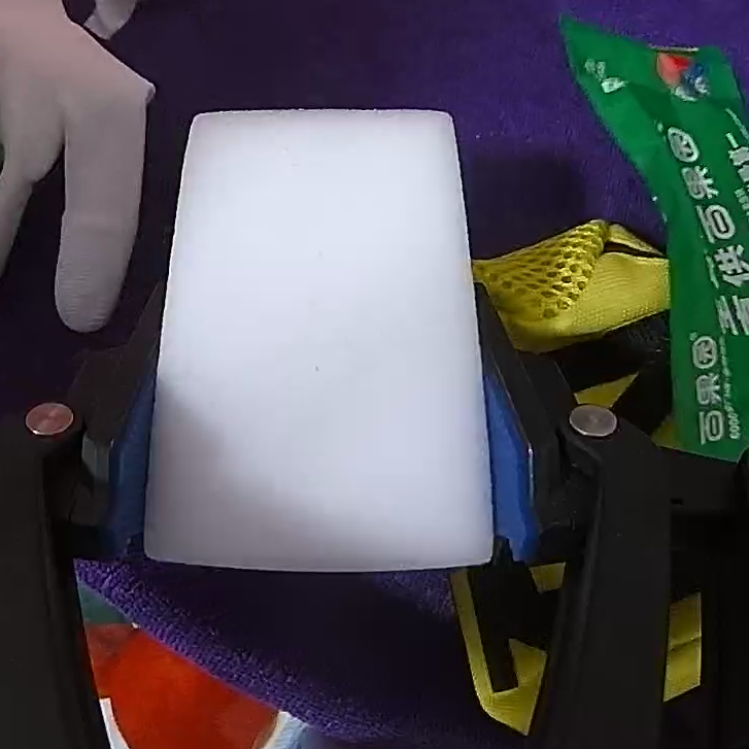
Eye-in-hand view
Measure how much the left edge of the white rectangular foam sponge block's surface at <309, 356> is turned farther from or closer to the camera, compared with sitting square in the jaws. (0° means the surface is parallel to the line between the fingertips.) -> Farther from the camera by 4°.
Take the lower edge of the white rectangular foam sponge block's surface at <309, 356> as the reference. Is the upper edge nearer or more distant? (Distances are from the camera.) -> More distant.
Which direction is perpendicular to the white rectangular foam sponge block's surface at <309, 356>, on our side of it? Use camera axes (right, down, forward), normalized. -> x=0.01, y=-0.23, z=-0.97
